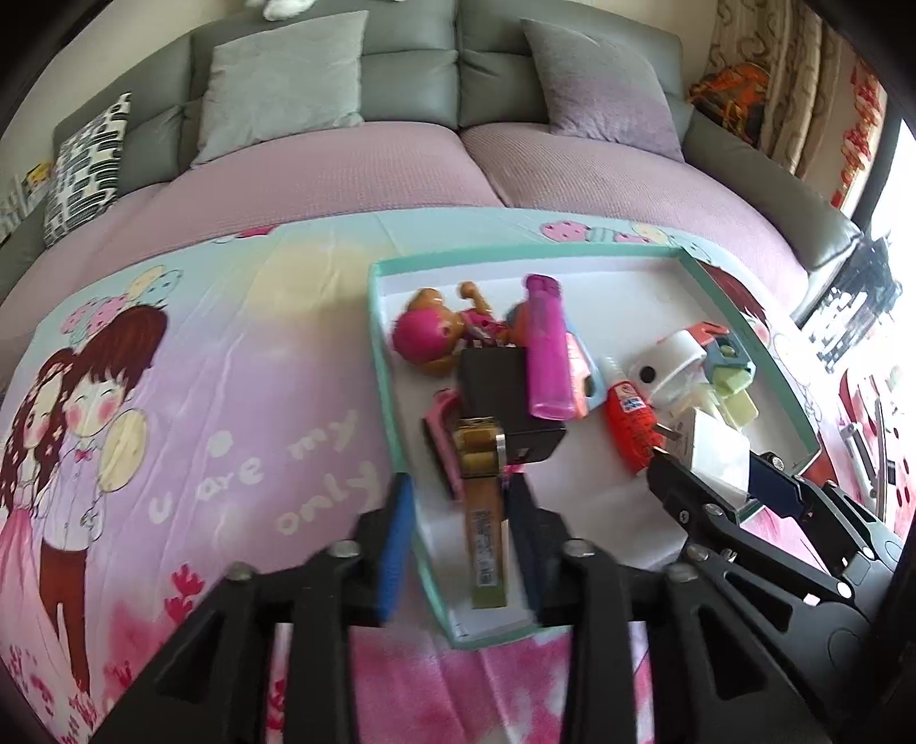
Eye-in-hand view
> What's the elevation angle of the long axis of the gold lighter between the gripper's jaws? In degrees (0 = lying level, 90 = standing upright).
38 degrees
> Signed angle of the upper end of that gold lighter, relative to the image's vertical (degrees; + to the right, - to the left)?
-3
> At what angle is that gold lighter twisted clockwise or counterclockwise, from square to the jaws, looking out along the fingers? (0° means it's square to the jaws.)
CCW by 5 degrees
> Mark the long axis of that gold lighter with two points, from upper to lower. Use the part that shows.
(476, 417) and (488, 608)
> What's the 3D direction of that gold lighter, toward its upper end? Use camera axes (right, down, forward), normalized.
x=-0.08, y=-1.00, z=-0.02
